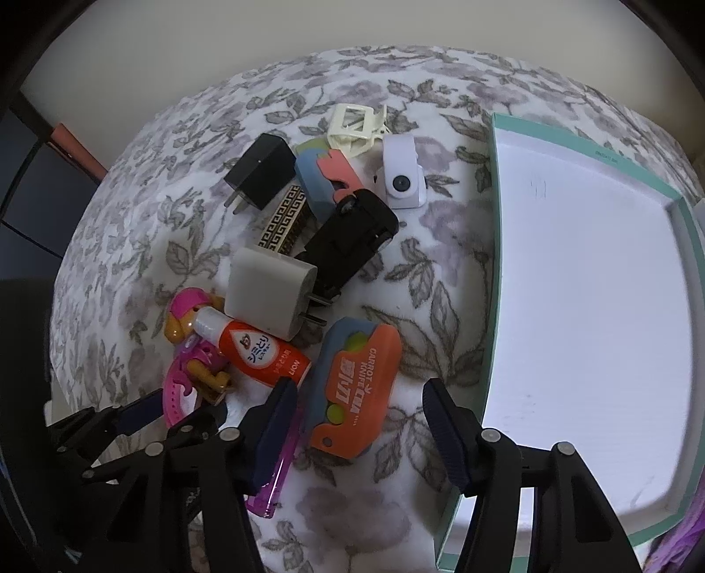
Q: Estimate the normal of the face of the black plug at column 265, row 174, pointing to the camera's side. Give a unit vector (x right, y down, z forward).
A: [0.70, 0.57, -0.42]
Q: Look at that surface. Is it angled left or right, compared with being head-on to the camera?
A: right
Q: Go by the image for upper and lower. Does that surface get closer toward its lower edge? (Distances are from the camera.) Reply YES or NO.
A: NO
